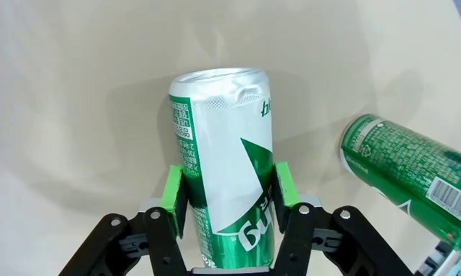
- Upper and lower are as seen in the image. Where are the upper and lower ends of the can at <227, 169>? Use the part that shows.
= <217, 68> and <238, 269>
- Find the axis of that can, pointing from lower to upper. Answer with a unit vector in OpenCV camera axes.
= x=-0.09, y=-0.95, z=-0.29
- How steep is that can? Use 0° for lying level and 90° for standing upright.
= 5 deg
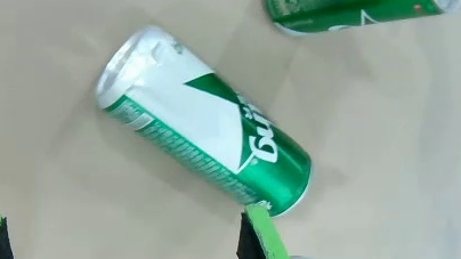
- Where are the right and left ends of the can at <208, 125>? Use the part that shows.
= <302, 197> and <113, 55>
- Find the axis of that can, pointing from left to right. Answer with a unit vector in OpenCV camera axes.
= x=0.71, y=0.54, z=0.46
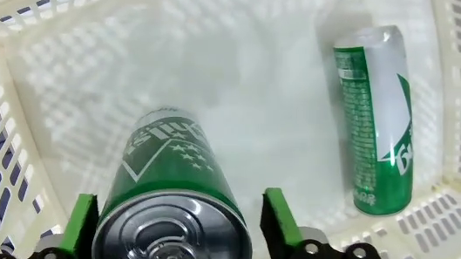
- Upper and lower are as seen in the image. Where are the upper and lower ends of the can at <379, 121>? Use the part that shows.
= <362, 29> and <385, 214>
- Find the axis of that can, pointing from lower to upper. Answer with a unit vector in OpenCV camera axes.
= x=-0.27, y=-0.92, z=-0.29
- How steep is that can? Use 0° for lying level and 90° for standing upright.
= 2 deg
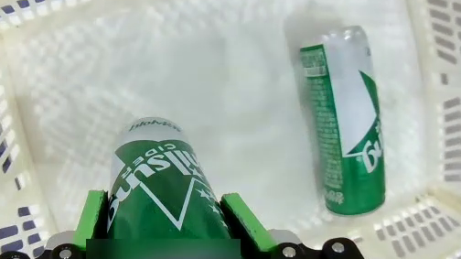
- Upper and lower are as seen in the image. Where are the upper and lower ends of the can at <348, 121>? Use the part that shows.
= <332, 29> and <356, 214>
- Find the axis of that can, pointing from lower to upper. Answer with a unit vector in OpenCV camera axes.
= x=-0.20, y=-0.96, z=-0.19
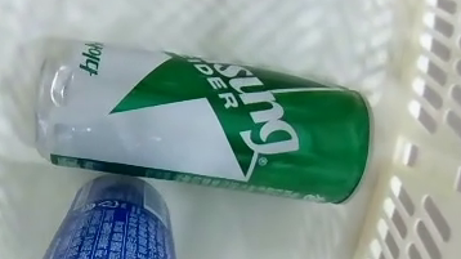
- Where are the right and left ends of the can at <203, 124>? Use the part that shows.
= <368, 157> and <37, 98>
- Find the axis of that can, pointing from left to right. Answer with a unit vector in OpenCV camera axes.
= x=0.96, y=0.17, z=0.21
